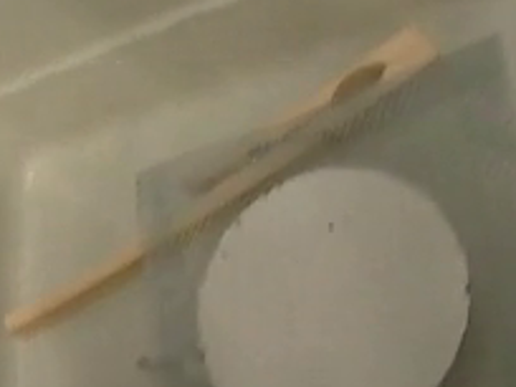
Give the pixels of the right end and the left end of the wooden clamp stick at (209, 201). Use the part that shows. (429, 38) and (16, 344)
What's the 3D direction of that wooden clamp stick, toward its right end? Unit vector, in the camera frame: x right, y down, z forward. (0.80, -0.57, -0.21)
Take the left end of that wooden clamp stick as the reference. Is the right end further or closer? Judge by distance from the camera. Closer
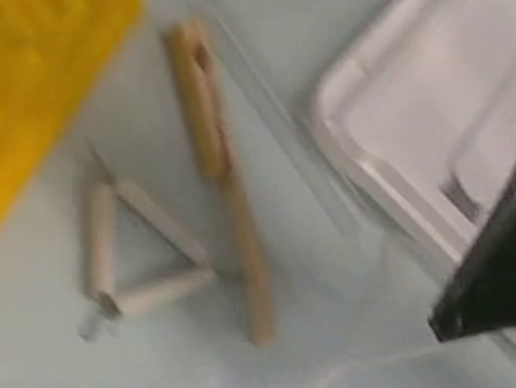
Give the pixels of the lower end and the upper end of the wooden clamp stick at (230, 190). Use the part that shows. (275, 340) and (180, 24)
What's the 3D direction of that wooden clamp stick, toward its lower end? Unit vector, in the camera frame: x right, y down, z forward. (0.28, 0.87, -0.40)
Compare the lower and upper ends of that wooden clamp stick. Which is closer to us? The lower end
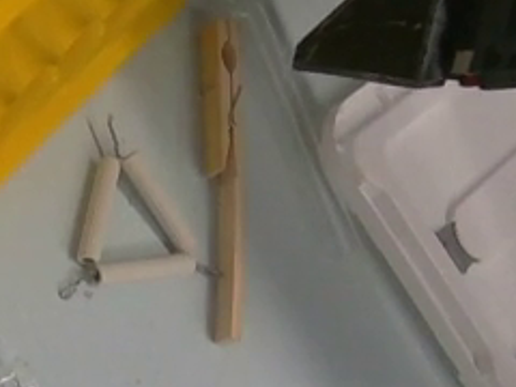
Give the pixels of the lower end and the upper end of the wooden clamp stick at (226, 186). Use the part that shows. (233, 342) and (218, 19)
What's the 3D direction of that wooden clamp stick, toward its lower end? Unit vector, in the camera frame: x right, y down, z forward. (0.08, 0.94, -0.34)
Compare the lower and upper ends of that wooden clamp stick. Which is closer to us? The lower end
